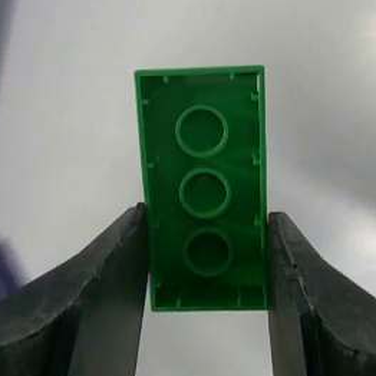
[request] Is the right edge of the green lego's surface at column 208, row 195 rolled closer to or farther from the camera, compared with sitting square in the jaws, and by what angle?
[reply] farther by 3 degrees
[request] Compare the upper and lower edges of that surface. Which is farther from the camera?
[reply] lower
